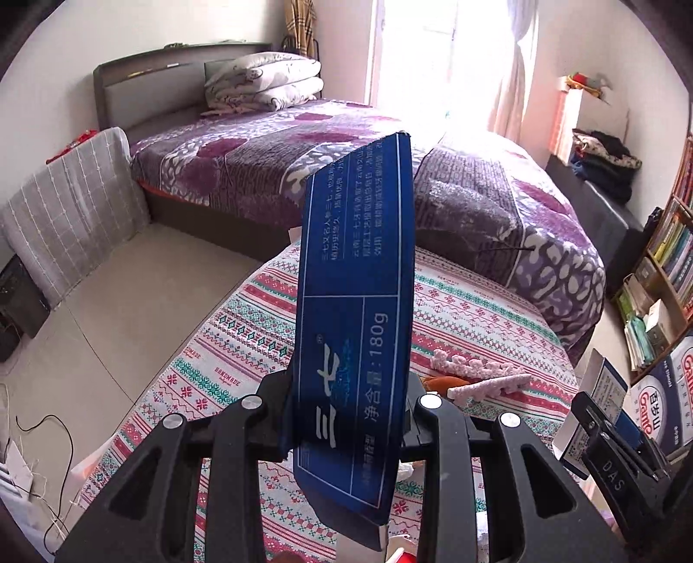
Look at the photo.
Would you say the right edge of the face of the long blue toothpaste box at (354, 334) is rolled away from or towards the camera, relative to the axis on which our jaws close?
Towards the camera
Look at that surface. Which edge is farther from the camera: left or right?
The left edge
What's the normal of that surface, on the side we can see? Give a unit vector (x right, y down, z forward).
x=-0.63, y=-0.13, z=-0.77
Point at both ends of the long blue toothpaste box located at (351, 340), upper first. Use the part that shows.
(361, 129) and (336, 546)
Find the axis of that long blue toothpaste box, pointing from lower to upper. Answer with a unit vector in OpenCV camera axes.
x=0.06, y=-0.99, z=0.12
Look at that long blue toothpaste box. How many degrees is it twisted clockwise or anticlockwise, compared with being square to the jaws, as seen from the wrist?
Clockwise by 3°
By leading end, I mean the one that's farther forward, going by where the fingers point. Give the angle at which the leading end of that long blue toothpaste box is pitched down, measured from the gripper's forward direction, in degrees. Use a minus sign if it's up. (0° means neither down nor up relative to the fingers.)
-69
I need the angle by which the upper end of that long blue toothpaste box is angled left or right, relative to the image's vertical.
Right by 3°
